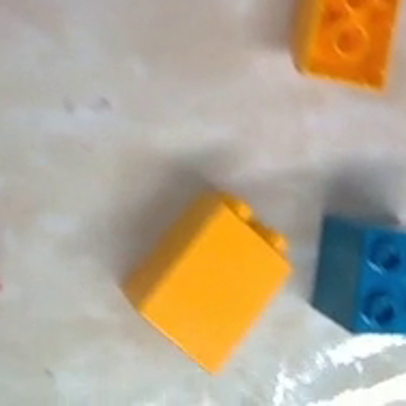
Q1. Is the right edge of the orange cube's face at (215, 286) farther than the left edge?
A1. Yes

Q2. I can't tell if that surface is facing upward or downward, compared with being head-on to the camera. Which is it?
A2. Down

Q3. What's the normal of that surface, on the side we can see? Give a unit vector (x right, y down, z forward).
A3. x=0.24, y=0.13, z=-0.96

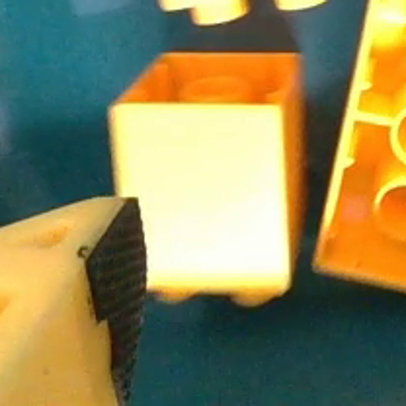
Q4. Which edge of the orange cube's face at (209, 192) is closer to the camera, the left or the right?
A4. Right

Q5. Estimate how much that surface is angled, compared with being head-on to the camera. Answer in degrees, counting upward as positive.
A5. -26

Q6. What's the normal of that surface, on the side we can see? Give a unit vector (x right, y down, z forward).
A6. x=-0.21, y=0.44, z=-0.88

